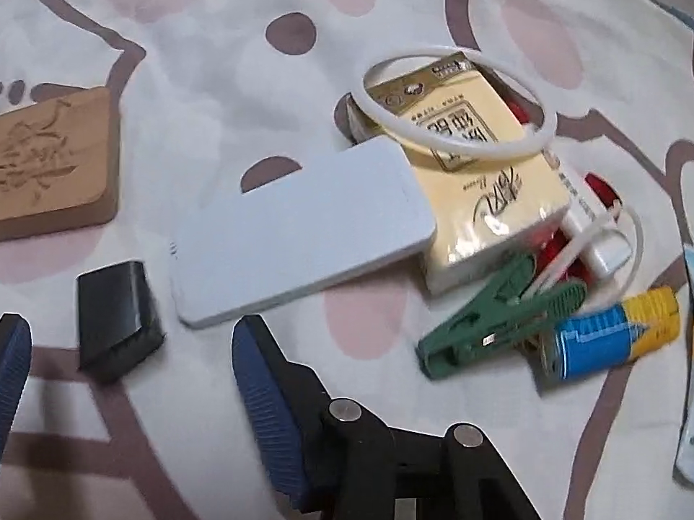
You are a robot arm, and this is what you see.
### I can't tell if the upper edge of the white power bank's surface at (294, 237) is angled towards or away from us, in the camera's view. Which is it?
Away.

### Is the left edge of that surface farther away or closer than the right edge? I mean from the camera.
Farther away.

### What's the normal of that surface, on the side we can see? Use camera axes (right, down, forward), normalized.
(-0.17, -0.34, -0.92)

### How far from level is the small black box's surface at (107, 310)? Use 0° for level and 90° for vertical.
8°.

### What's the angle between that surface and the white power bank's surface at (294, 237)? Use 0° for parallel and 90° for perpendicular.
12°.

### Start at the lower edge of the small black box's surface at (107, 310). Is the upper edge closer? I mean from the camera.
No.

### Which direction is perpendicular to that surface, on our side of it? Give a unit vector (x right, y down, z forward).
(0.02, -0.41, -0.91)

